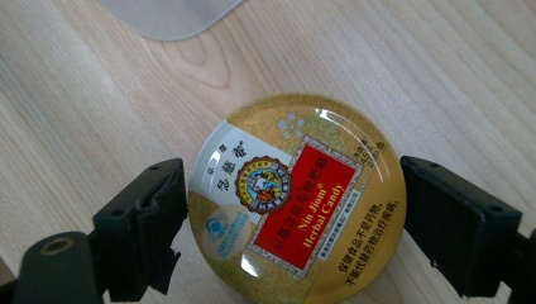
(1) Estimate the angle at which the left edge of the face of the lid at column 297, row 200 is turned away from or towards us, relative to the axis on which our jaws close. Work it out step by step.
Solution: Normal (right, down, forward): [-0.04, -0.01, -1.00]
Line between the fingertips: [1.00, 0.01, 0.01]
Result: Away by 3°.
